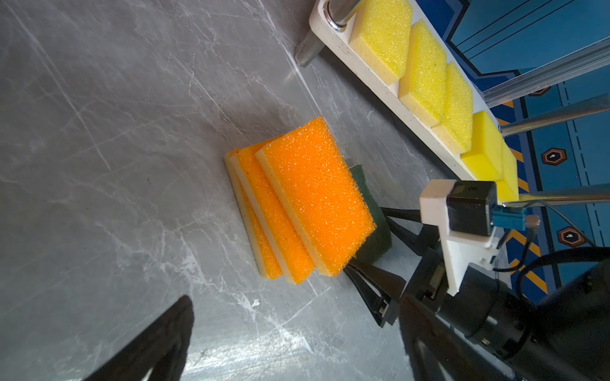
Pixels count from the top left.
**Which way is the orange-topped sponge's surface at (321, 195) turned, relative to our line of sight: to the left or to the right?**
To the right

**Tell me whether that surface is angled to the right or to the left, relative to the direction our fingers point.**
To the right

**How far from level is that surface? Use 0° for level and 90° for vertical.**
2 degrees

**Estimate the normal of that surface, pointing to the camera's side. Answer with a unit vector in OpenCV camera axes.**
(0.53, -0.14, -0.84)

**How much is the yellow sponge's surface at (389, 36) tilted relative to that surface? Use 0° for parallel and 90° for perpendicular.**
2 degrees

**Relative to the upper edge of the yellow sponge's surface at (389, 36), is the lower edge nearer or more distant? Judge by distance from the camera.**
Nearer

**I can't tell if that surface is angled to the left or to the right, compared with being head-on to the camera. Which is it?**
To the right

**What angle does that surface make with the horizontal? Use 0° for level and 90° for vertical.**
1 degree

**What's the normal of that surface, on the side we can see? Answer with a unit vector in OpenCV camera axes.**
(0.56, -0.13, -0.82)

